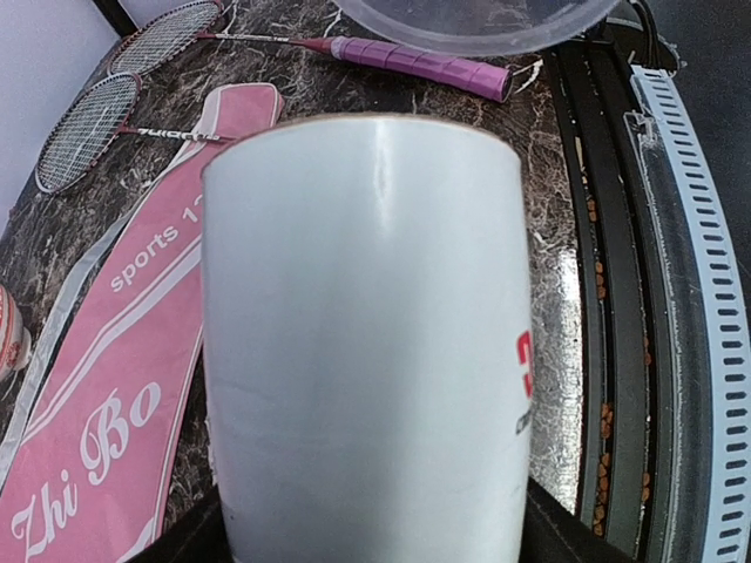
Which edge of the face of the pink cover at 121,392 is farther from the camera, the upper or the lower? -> the upper edge
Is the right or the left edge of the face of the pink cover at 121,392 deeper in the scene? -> the left edge
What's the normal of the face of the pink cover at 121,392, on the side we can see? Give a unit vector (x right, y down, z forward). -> [-0.19, -0.36, -0.91]
